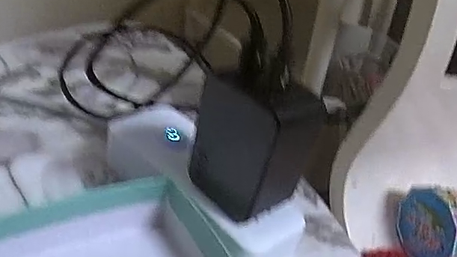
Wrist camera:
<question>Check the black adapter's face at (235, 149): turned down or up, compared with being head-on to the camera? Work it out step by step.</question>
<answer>Normal (right, down, forward): (-0.64, 0.32, -0.70)
Result: down</answer>
